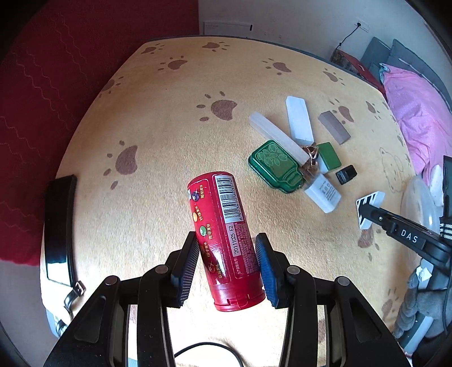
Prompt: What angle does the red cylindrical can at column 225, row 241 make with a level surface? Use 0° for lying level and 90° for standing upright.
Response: 1 degree

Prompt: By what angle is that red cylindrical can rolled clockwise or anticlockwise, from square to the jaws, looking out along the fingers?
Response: 15 degrees anticlockwise

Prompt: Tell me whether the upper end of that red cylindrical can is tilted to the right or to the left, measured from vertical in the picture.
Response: left

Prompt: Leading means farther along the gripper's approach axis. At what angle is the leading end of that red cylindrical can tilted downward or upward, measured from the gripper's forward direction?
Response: 58 degrees up

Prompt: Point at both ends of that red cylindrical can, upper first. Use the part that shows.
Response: column 210, row 172 and column 242, row 309

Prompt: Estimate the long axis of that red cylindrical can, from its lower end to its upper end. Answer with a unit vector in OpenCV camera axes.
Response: (-0.22, -0.92, 0.32)

